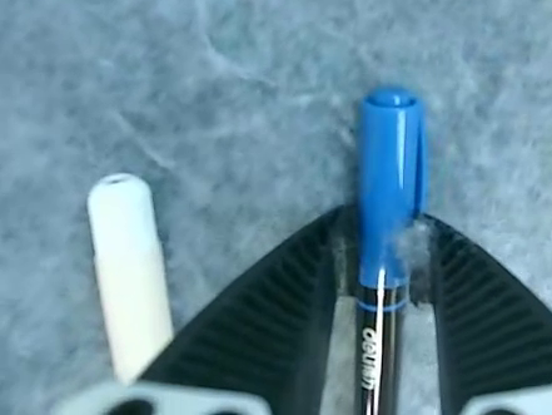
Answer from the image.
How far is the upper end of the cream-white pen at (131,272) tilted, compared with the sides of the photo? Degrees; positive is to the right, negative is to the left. -9
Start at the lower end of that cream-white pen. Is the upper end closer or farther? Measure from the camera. Closer
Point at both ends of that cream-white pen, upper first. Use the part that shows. (116,174) and (148,376)
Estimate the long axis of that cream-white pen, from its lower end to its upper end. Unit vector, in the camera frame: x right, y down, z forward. x=-0.10, y=-0.93, z=-0.35
